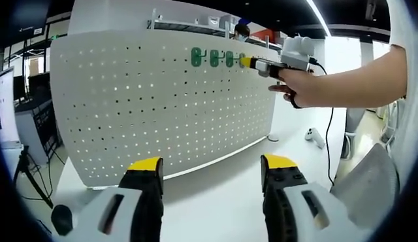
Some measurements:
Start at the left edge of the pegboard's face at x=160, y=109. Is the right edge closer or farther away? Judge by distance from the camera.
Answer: farther away
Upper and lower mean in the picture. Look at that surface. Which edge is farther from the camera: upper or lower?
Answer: lower
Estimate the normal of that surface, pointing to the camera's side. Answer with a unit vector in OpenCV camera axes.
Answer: (0.54, 0.33, -0.77)
